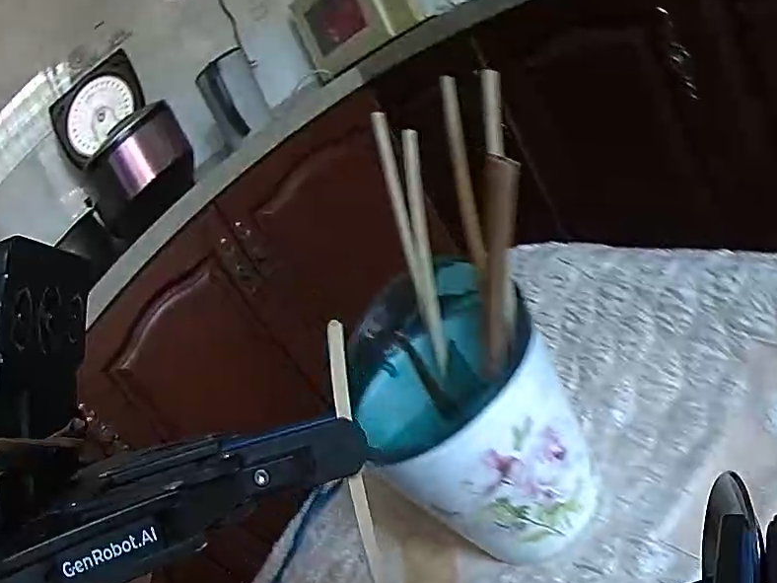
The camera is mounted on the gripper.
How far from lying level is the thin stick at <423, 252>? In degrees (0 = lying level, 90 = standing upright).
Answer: 57 degrees
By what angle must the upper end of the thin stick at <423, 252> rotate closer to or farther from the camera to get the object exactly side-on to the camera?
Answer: turn it 4 degrees closer to the camera
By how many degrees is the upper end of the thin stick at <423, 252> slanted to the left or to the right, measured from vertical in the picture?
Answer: 8 degrees left
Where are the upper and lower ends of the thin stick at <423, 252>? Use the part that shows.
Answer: <409, 129> and <445, 375>
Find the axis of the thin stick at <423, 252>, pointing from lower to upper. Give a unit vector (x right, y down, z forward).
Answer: [-0.19, -0.98, 0.02]
